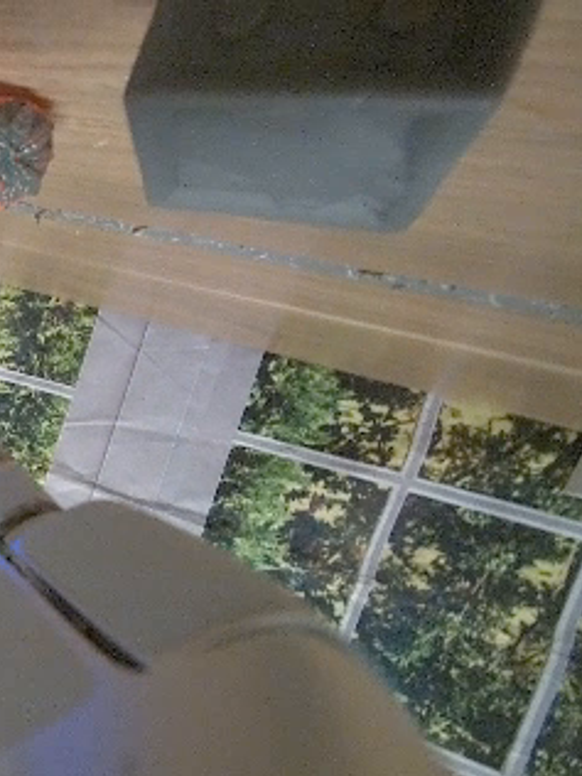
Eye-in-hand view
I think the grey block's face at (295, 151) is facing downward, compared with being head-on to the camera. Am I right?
Yes.

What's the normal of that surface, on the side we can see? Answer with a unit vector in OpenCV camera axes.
x=-0.30, y=0.94, z=-0.18

